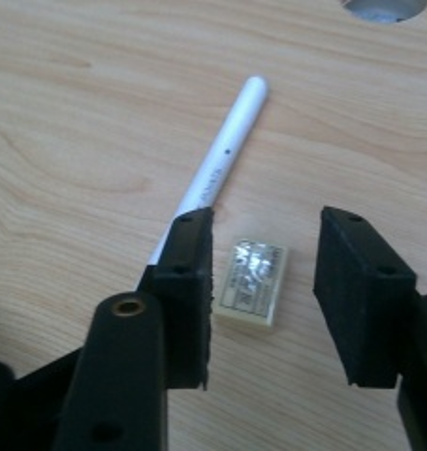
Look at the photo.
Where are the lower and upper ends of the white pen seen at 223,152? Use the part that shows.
185,223 and 263,78
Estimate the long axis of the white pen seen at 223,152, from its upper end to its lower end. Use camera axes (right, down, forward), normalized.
(-0.42, 0.83, -0.37)
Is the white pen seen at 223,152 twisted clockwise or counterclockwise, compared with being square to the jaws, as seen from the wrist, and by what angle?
Clockwise by 31 deg.
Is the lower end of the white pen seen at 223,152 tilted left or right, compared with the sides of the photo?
Left.
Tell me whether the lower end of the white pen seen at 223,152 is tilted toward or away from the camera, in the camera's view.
Toward.
